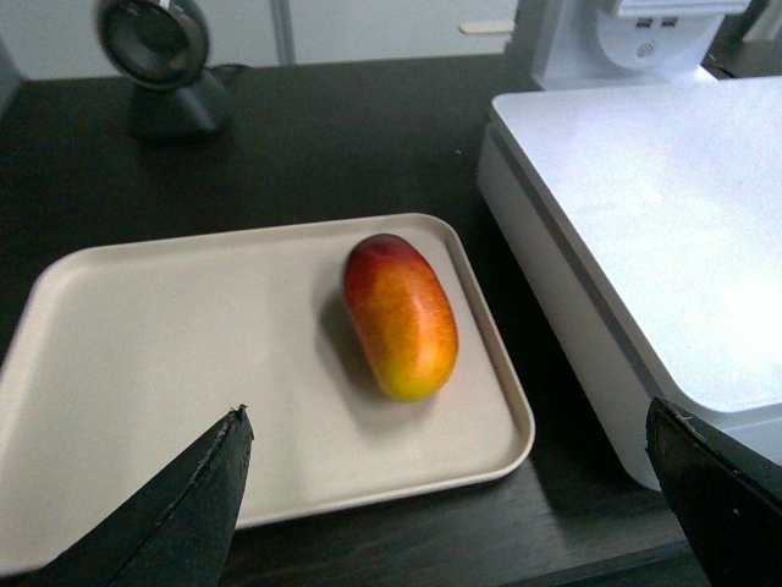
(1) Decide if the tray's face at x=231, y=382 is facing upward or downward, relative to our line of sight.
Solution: Up.
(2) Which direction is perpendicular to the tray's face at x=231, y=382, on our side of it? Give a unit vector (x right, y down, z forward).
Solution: [0.00, -0.68, -0.73]
